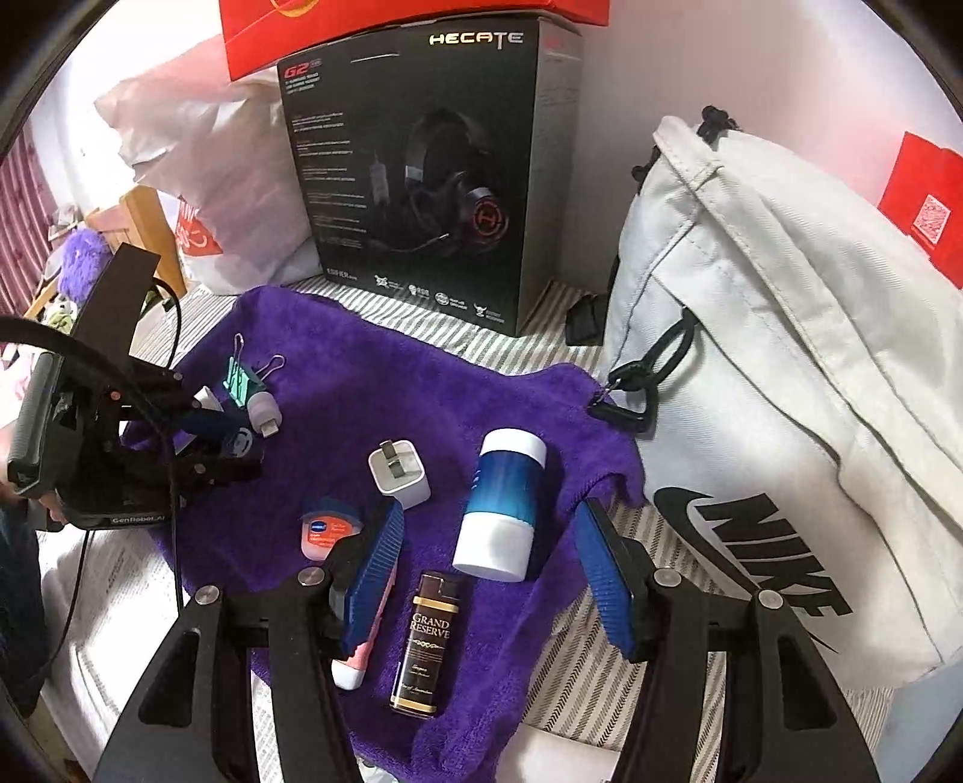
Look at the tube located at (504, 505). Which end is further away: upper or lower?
the upper end
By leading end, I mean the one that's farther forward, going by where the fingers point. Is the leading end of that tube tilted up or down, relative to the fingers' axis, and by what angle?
up by 40 degrees
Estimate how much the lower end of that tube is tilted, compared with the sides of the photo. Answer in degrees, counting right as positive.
-12
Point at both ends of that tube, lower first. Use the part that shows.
(488, 580) and (519, 429)
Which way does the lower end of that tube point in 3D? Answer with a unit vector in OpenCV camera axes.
(-0.21, 0.77, -0.60)
